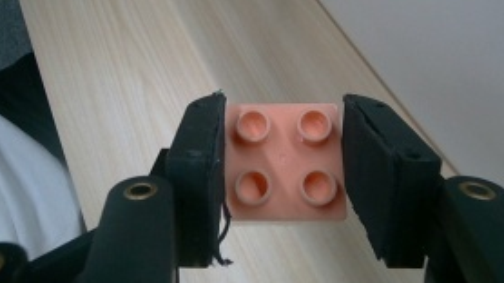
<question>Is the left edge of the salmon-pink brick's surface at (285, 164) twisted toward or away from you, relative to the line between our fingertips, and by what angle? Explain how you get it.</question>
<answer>Normal (right, down, forward): x=0.00, y=-0.25, z=-0.97
Line between the fingertips: x=1.00, y=0.00, z=0.01
Result: Away by 1 degree.</answer>
